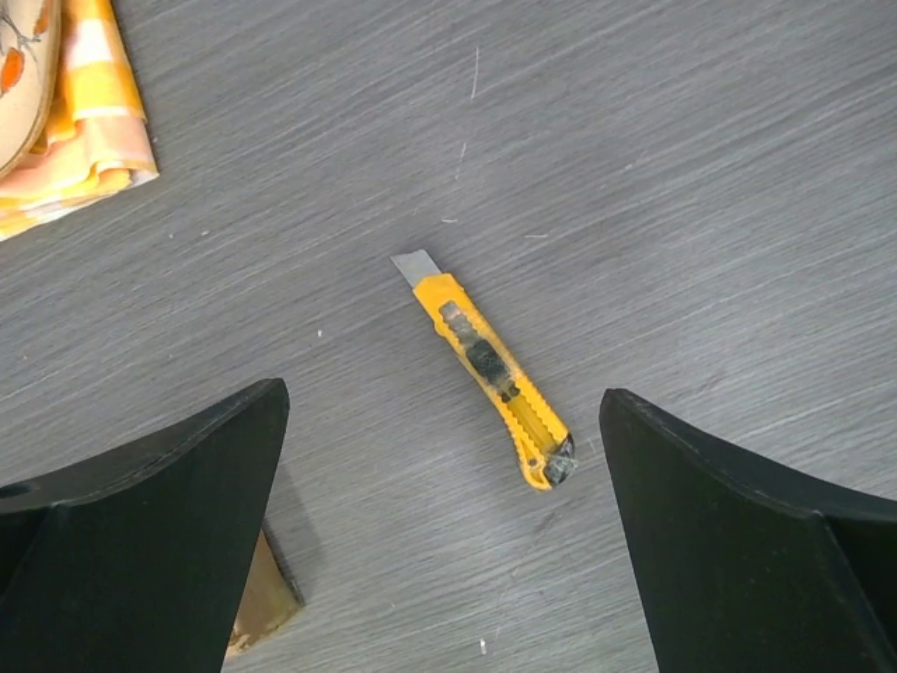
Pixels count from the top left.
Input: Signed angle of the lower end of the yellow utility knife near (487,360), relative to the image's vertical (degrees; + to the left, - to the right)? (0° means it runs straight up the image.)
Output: -36
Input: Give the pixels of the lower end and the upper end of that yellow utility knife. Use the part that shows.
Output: (570,476) and (406,248)
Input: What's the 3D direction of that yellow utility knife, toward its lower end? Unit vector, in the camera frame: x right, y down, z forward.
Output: [0.58, 0.81, -0.11]
